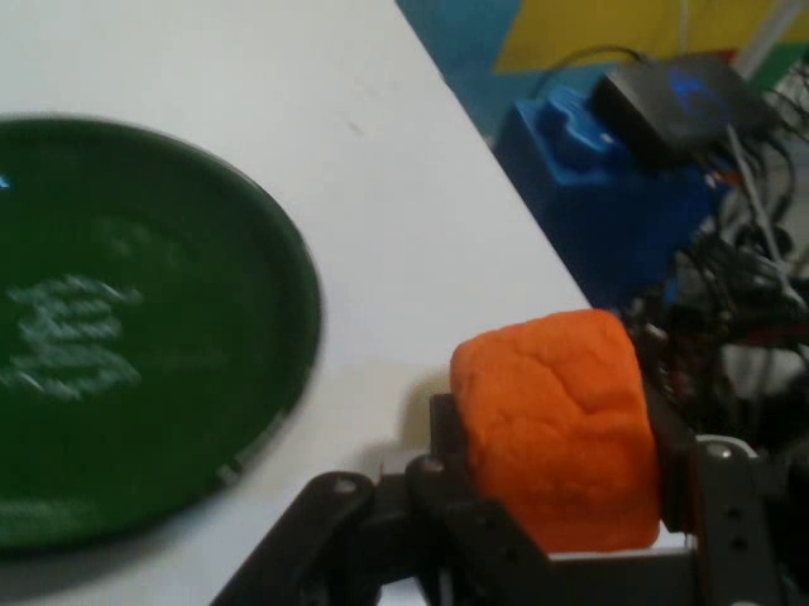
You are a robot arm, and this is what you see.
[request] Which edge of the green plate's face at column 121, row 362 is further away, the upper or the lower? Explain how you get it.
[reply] Normal (right, down, forward): x=0.26, y=-0.58, z=-0.77
Result: upper
